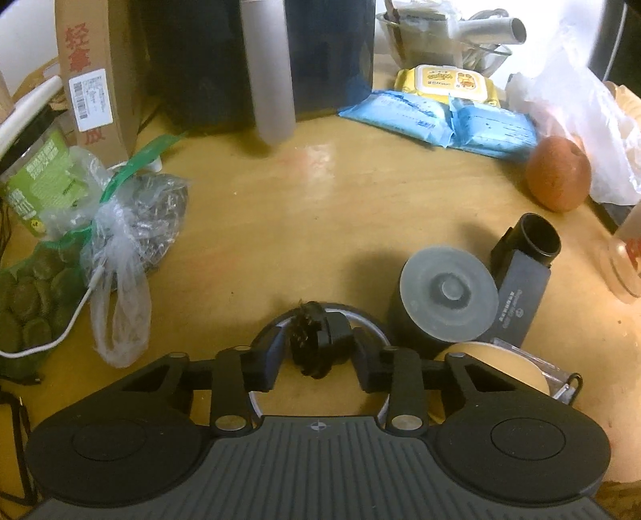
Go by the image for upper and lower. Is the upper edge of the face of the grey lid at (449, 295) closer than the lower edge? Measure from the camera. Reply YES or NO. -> NO
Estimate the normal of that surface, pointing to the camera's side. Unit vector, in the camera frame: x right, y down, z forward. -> [0.00, -0.53, -0.85]
